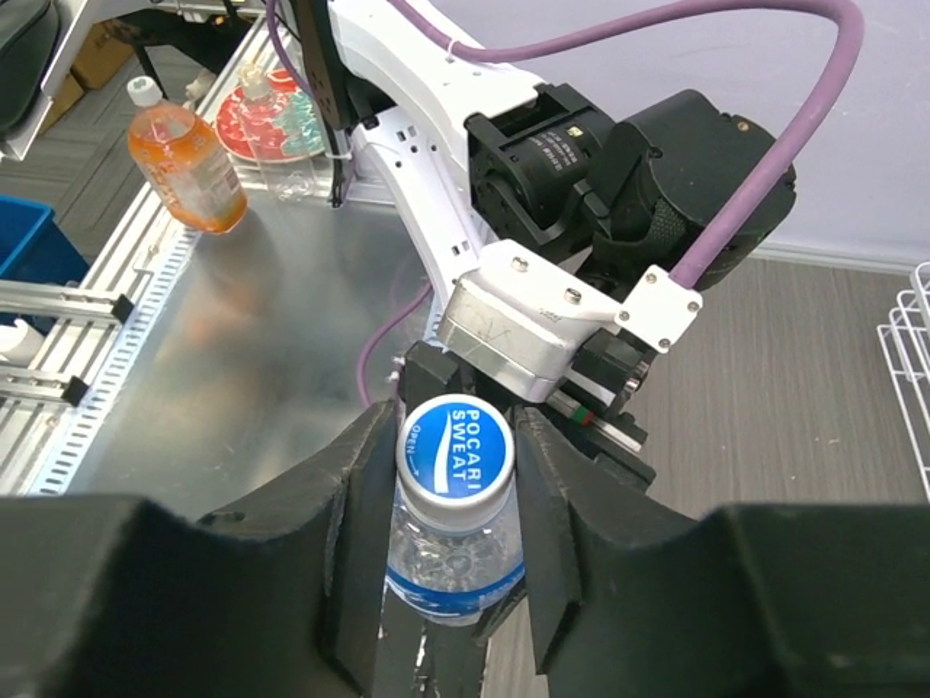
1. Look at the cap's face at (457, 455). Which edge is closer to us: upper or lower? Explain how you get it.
Normal (right, down, forward): x=0.02, y=-0.44, z=-0.90
Result: Lower.
